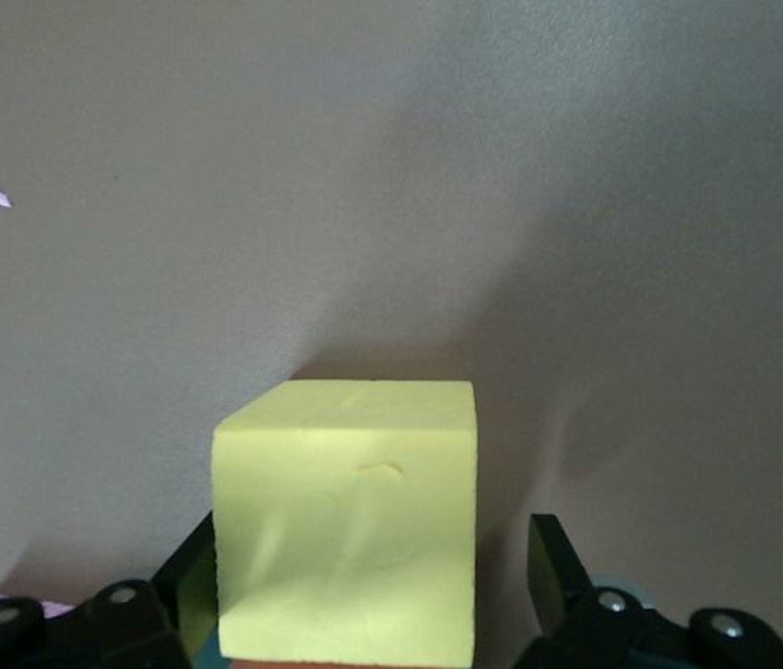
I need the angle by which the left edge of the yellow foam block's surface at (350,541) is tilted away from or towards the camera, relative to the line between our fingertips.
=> 4° away
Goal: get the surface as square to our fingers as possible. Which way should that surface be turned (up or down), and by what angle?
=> turn it 3° up
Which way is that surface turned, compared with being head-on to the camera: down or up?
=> down
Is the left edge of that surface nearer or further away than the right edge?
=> further away
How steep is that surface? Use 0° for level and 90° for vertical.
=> 1°
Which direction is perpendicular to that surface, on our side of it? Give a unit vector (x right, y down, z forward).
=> [-0.12, 0.12, -0.99]
